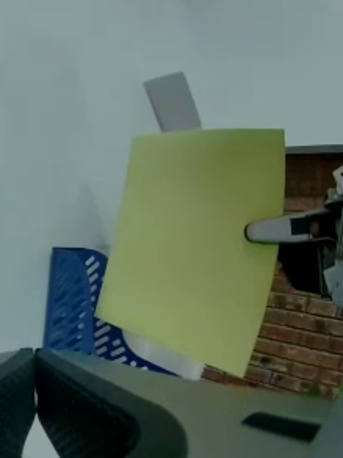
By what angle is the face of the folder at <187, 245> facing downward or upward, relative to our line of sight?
up by 3°
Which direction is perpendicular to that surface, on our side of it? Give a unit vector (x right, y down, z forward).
(-0.11, -0.11, -0.99)
